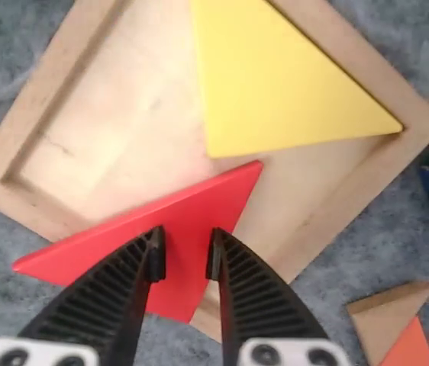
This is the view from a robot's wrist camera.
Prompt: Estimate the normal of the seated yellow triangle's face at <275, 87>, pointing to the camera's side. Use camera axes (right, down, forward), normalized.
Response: [0.07, 0.33, -0.94]

